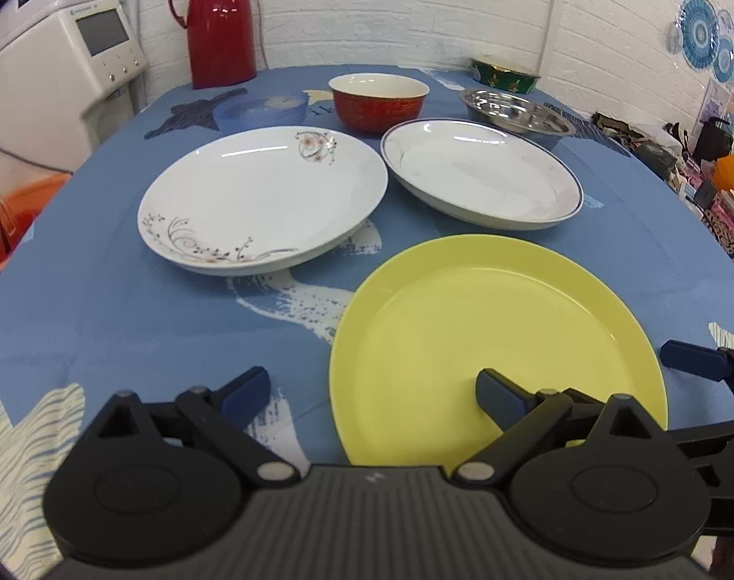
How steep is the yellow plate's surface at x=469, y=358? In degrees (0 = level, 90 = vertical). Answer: 2 degrees.
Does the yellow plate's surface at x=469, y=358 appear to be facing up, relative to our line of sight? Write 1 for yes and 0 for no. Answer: 1
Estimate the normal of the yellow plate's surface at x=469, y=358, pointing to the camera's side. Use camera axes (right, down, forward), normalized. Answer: [0.04, -0.63, -0.77]
